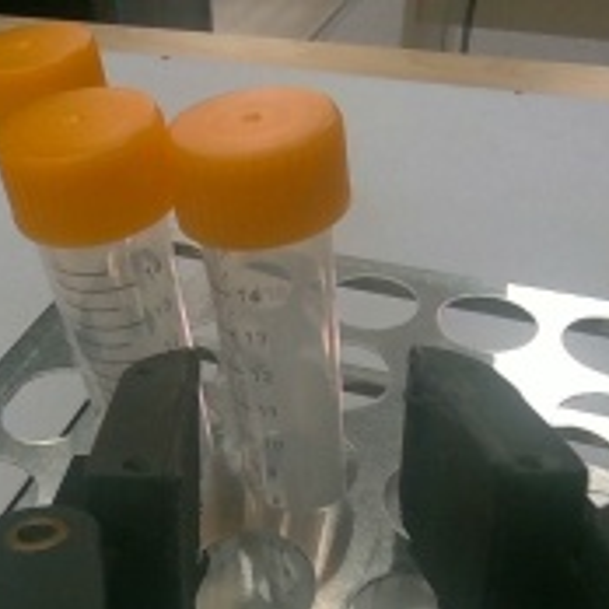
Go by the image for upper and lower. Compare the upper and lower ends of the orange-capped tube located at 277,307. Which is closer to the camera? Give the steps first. Ends: upper 258,89; lower 294,510
Axis, lower to upper (right, down, forward): (-0.05, -0.80, -0.60)
Result: Upper
